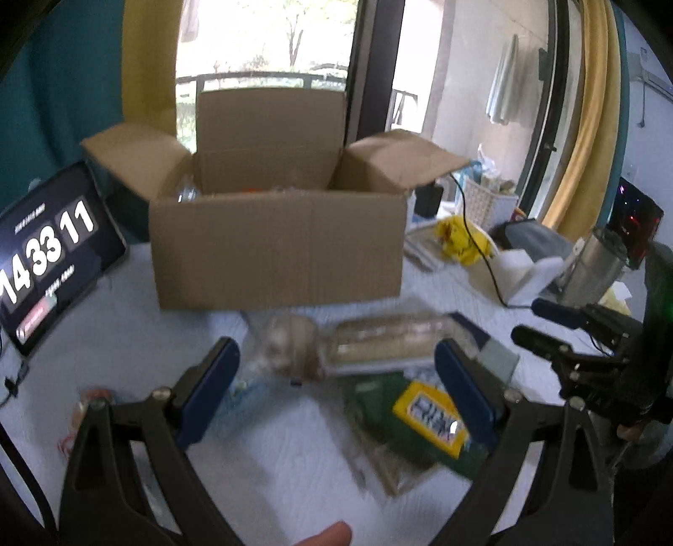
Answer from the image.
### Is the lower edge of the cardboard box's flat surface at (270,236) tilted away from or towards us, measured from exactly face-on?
away

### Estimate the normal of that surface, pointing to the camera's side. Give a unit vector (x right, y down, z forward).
x=0.31, y=0.33, z=-0.89

